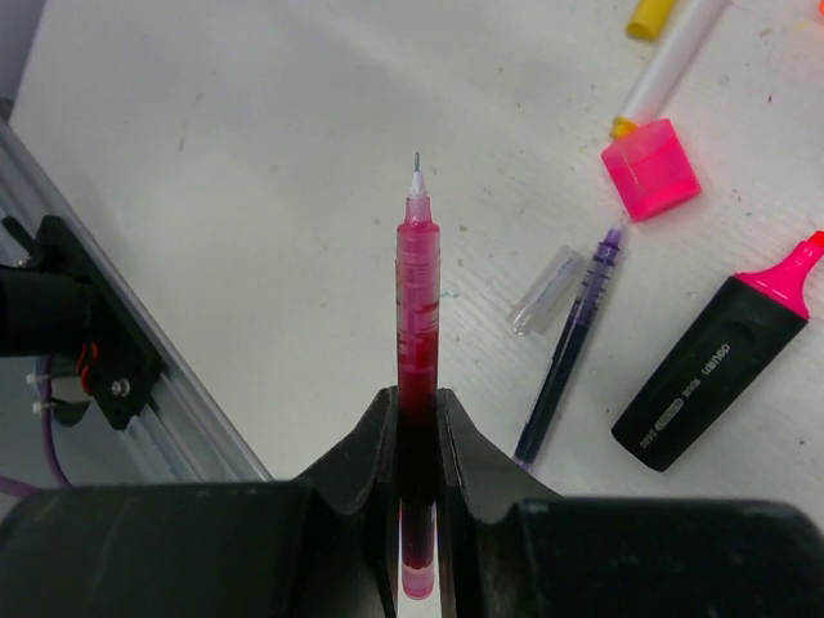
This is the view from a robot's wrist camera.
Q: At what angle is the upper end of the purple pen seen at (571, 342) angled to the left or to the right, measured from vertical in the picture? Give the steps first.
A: Ends: upper (622, 215); lower (521, 465)
Result: 22° right
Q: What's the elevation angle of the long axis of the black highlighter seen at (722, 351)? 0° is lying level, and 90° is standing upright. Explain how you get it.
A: Ends: upper (823, 231); lower (634, 455)
Axis, lower to upper (right, down, forward): x=0.49, y=-0.82, z=-0.31
Up: x=-0.52, y=-0.03, z=-0.85
Result: 2°
